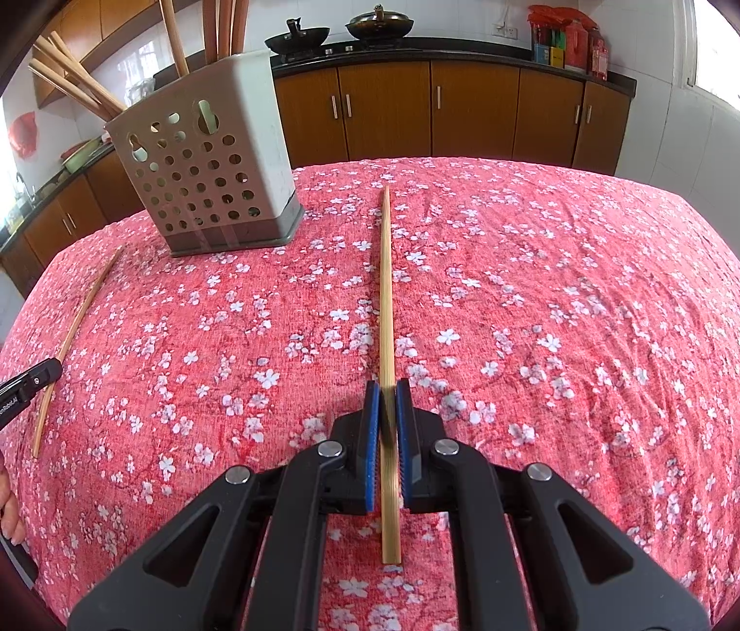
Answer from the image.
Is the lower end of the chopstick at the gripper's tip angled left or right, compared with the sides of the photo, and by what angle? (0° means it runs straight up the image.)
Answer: right by 1°
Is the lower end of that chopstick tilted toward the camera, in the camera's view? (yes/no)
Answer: yes
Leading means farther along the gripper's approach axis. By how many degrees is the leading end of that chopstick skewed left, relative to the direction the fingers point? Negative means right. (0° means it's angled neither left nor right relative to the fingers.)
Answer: 1
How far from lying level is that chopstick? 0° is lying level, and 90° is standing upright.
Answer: 0°
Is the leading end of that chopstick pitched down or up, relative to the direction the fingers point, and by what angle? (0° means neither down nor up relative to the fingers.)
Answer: up by 35°
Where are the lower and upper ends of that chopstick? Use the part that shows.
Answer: (390, 564) and (384, 185)
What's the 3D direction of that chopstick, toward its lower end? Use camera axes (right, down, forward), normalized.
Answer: [-0.02, 0.76, -0.65]
